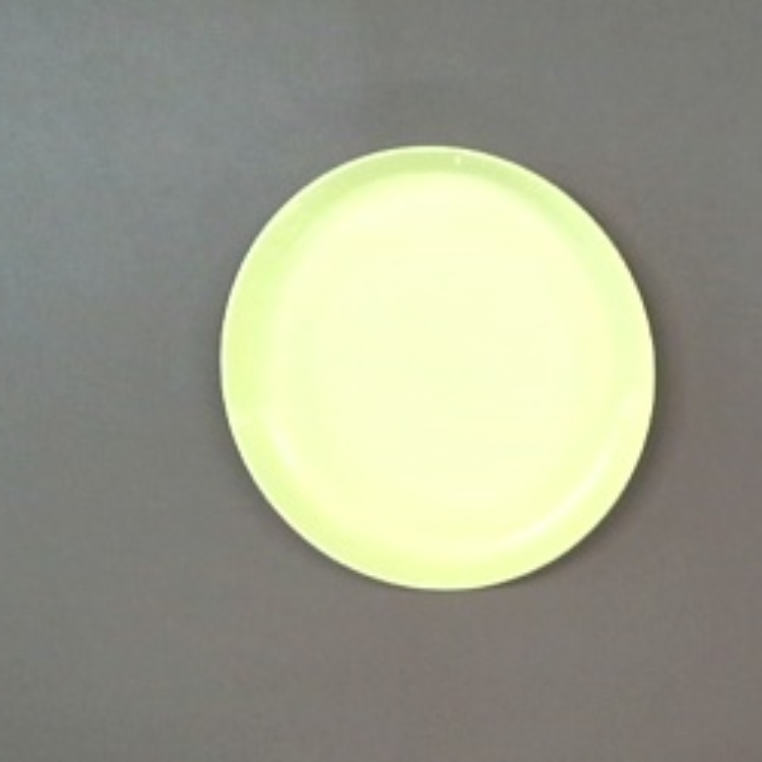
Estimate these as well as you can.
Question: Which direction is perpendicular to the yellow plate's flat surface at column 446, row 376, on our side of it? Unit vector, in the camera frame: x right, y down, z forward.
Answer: [-0.17, 0.07, -0.98]

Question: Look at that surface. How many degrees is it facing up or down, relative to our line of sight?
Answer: down by 4°

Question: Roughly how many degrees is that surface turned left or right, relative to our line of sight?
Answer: left by 7°

